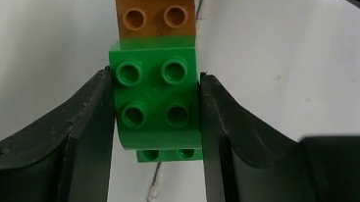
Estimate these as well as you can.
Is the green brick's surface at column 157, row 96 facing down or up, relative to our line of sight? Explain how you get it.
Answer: Normal (right, down, forward): x=-0.04, y=0.33, z=-0.94
Result: Down.
